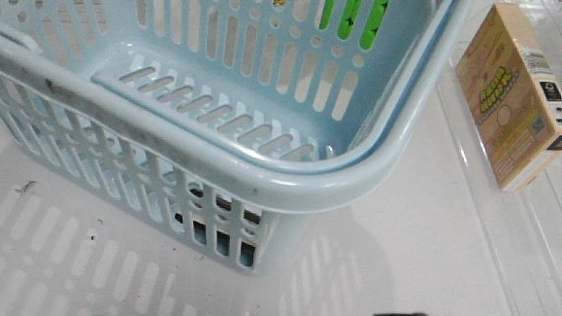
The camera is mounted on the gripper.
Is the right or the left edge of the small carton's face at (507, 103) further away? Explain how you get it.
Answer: Normal (right, down, forward): [-0.98, -0.01, -0.19]
Result: Left.
